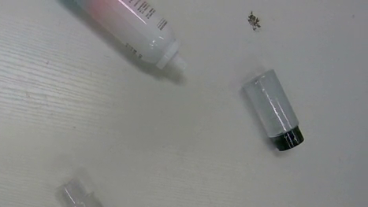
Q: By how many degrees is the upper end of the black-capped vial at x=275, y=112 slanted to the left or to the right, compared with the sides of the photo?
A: 26° to the left.
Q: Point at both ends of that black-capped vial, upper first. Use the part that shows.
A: x=257, y=75 and x=292, y=148
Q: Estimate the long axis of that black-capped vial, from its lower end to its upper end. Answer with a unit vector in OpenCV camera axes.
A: [-0.48, -0.88, 0.03]
